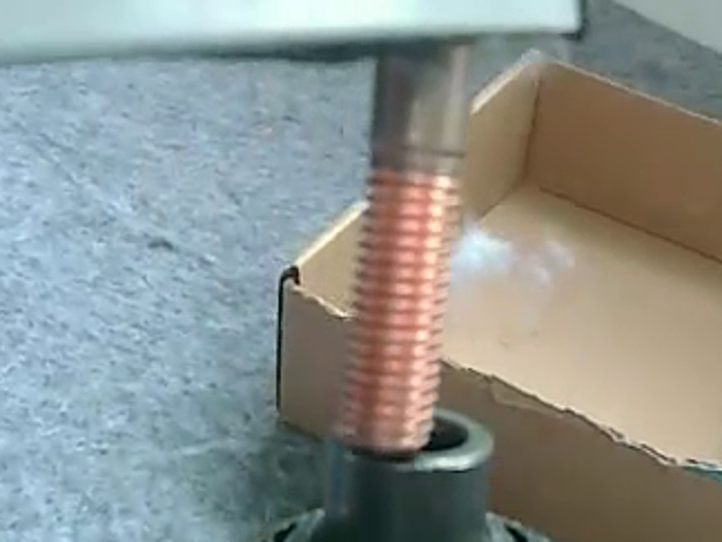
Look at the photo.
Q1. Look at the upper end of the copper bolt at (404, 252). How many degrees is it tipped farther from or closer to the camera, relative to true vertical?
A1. Farther from the camera by 28 degrees.

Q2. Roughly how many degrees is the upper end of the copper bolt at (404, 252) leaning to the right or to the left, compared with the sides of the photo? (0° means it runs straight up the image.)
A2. To the right by 7 degrees.

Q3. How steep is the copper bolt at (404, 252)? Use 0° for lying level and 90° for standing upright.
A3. 62 degrees.

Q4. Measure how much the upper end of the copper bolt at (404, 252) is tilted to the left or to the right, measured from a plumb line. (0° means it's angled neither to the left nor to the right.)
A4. To the left by 1 degree.

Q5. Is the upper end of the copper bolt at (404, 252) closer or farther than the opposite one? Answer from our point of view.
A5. Closer.

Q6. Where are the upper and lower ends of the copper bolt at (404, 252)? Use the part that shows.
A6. (430, 42) and (379, 453)

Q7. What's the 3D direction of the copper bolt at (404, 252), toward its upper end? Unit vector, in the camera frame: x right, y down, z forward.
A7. (0.12, -0.97, -0.19)

